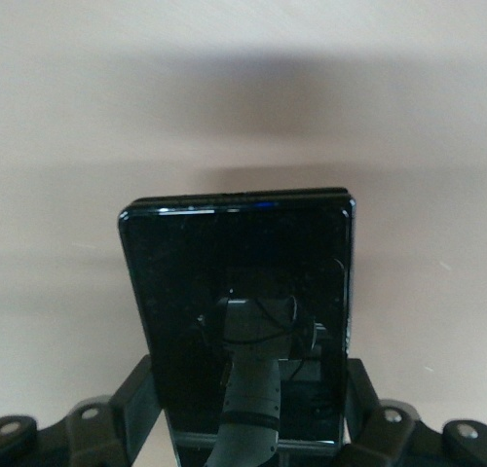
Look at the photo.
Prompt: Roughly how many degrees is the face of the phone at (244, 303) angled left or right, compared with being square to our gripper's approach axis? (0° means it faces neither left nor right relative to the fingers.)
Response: 1 deg left

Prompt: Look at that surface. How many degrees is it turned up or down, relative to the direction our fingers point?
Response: 16 deg down

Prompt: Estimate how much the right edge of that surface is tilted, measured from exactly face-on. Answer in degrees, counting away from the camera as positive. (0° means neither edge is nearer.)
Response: -7

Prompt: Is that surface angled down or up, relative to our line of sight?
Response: down

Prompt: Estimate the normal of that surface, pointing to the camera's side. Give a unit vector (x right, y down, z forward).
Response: x=-0.10, y=0.37, z=-0.92

